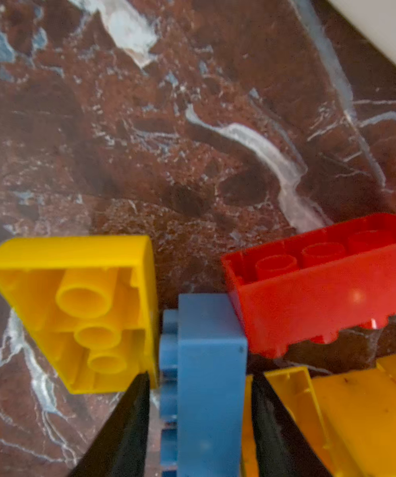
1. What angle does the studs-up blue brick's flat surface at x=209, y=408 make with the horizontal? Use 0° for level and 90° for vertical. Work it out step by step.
Normal (right, down, forward): [0.04, 0.18, -0.98]
Up: [0.07, 0.21, -0.98]
Result: 3°
